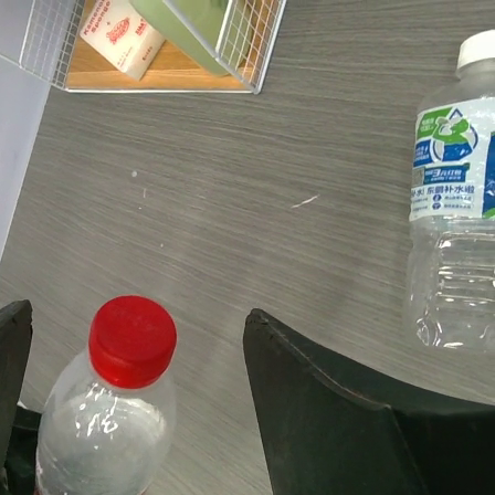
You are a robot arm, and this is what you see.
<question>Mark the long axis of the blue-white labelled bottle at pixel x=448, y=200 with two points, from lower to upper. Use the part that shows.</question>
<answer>x=442, y=348 and x=455, y=38</answer>
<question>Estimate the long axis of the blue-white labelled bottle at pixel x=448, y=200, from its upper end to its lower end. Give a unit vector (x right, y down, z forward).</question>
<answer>(-0.04, 1.00, -0.07)</answer>
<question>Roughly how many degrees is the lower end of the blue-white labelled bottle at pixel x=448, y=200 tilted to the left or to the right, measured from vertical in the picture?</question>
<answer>2 degrees to the left</answer>
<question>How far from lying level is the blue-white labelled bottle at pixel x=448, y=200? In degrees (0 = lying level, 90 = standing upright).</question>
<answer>2 degrees</answer>
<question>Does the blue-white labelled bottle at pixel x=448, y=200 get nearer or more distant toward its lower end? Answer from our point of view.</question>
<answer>Nearer</answer>
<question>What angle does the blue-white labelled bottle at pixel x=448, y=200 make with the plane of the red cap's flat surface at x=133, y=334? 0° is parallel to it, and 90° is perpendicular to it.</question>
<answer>37 degrees</answer>
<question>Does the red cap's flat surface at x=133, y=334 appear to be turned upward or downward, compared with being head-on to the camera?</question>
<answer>Upward</answer>
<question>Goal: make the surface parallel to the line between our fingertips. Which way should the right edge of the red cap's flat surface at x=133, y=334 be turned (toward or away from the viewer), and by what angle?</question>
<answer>Turn it 7 degrees toward the viewer</answer>
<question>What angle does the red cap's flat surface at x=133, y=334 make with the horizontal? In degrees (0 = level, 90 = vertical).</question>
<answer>55 degrees</answer>
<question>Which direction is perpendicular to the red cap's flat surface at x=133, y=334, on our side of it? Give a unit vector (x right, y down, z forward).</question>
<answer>(0.30, -0.64, -0.71)</answer>
